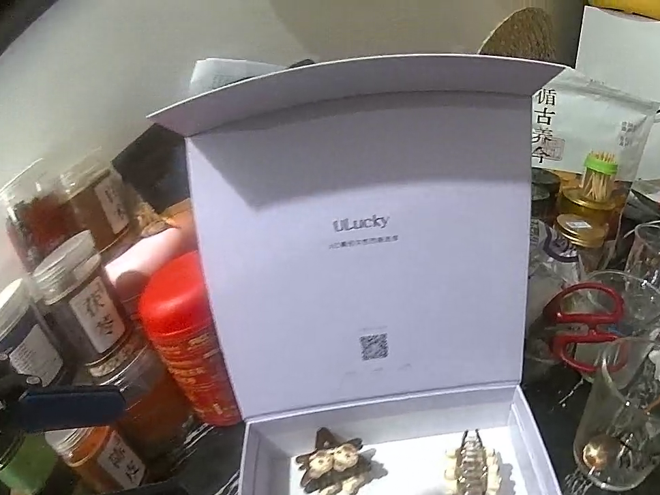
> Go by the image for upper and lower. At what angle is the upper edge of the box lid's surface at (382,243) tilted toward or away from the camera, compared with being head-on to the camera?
8 degrees toward
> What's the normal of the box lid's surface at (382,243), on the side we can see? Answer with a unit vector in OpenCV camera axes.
(-0.09, 0.15, -0.98)
